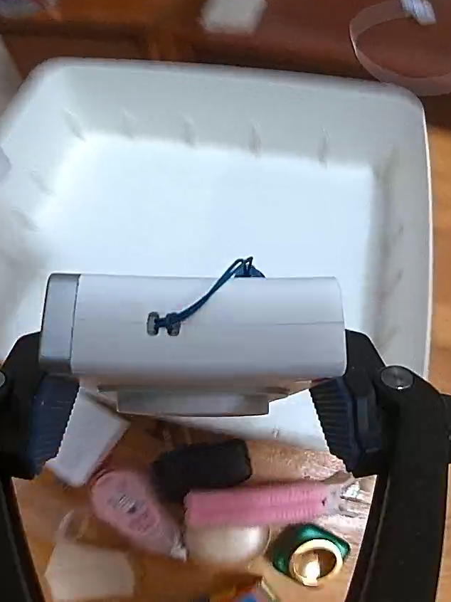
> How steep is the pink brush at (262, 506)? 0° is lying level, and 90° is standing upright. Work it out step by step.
Ends: right (340, 496); left (184, 509)
Axis, left to right (right, down, forward): x=0.98, y=0.05, z=0.21
Up: x=-0.06, y=-0.35, z=-0.93
Result: 16°
